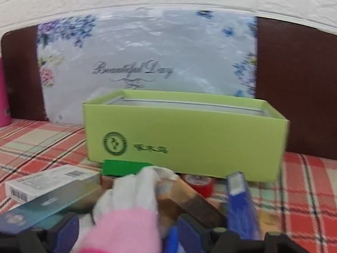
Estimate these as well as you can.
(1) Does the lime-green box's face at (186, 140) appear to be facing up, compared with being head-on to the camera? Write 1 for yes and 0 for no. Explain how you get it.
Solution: Normal (right, down, forward): x=-0.18, y=0.30, z=-0.94
Result: 0
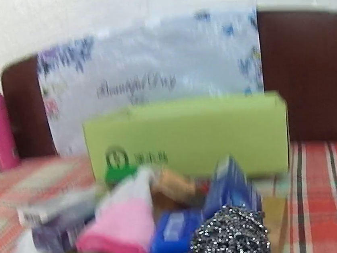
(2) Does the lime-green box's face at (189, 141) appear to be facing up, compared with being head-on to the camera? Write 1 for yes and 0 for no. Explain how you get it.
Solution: Normal (right, down, forward): x=-0.26, y=0.23, z=-0.94
Result: 0
